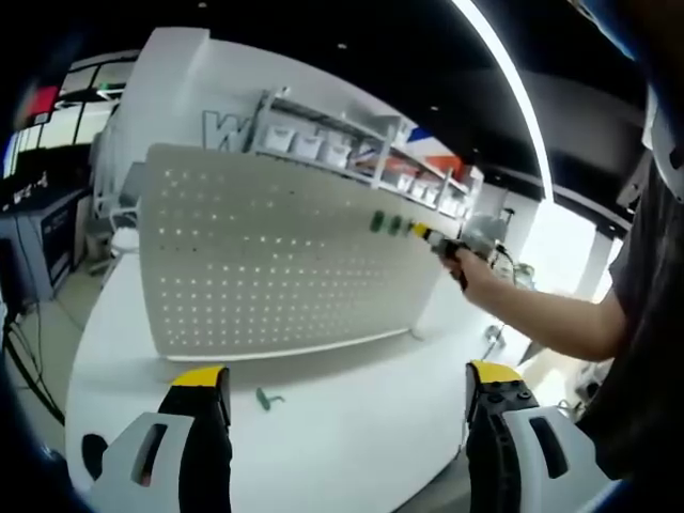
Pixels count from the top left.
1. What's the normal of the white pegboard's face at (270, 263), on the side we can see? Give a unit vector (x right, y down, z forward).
[0.50, 0.42, -0.76]
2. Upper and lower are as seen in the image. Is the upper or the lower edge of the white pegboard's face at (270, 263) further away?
The lower edge.
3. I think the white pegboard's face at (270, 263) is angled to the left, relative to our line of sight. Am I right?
No.
